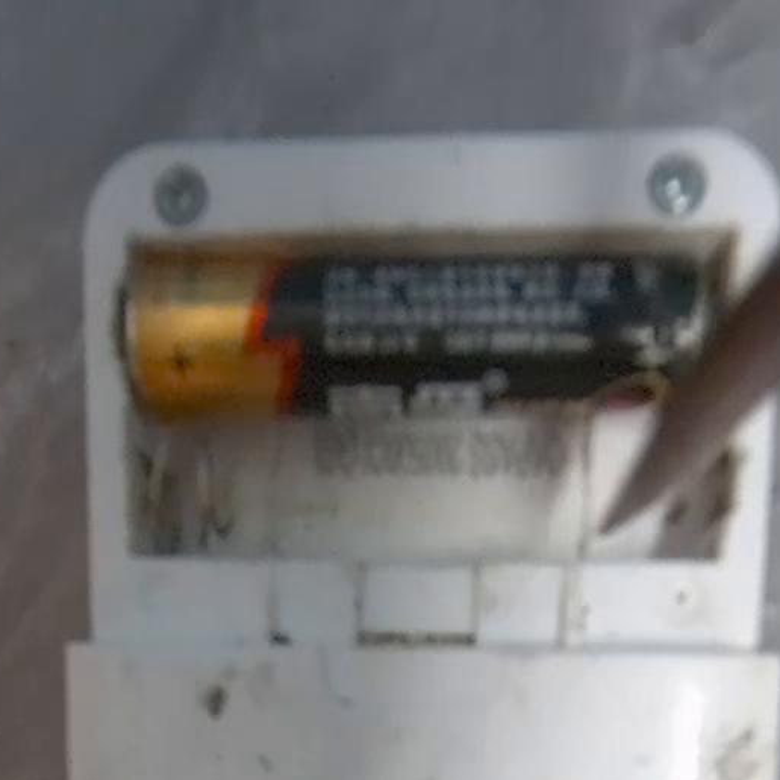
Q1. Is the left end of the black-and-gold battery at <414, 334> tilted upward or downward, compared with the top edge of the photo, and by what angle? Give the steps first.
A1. Ends: left <120, 340>; right <709, 329>
Result: 1 deg downward

